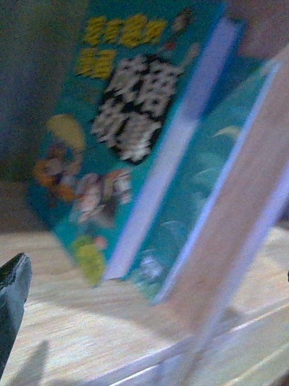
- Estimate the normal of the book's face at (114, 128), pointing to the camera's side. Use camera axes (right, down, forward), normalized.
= (-0.68, -0.08, -0.73)
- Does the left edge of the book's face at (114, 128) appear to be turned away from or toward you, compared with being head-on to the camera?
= away
